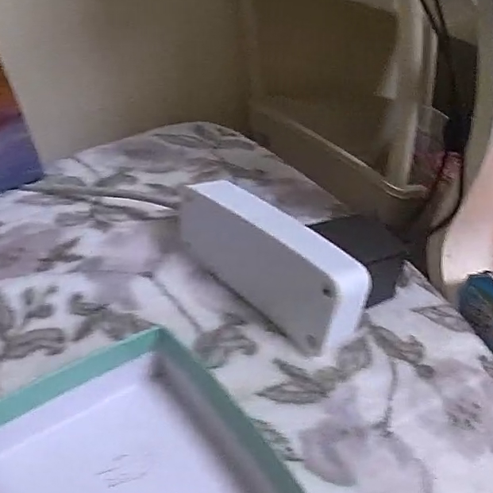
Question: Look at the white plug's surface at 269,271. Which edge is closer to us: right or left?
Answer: the right edge

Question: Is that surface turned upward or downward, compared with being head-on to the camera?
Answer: downward

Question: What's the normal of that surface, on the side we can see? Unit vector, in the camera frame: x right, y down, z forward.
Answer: (-0.71, 0.24, -0.67)

